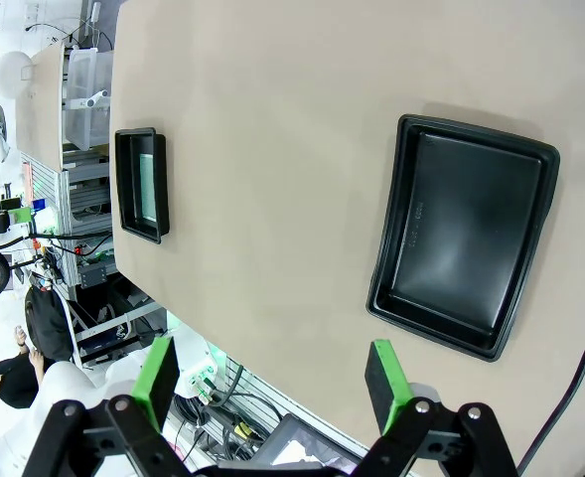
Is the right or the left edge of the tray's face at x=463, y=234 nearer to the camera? Right.
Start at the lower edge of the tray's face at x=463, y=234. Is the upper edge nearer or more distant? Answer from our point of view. Nearer.
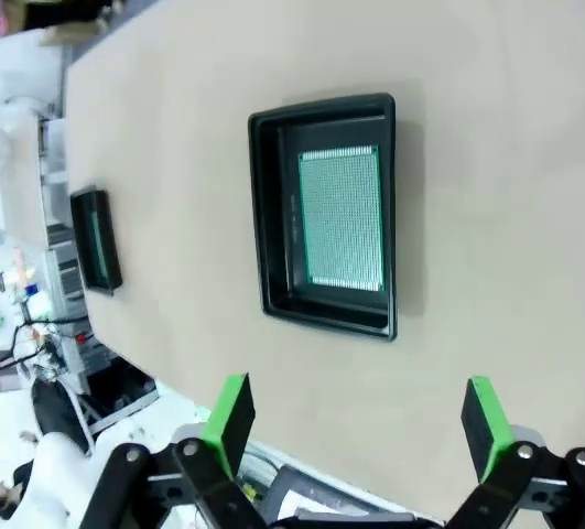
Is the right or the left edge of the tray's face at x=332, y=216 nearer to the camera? Right.
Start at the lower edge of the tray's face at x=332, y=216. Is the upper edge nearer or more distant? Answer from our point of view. Nearer.
